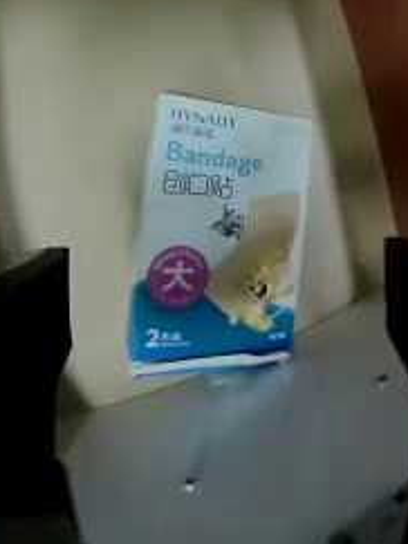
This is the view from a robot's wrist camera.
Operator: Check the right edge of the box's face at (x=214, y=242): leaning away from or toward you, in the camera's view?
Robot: away
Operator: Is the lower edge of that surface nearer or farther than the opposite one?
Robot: farther
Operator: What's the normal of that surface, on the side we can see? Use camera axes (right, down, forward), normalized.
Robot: x=0.30, y=0.31, z=-0.90
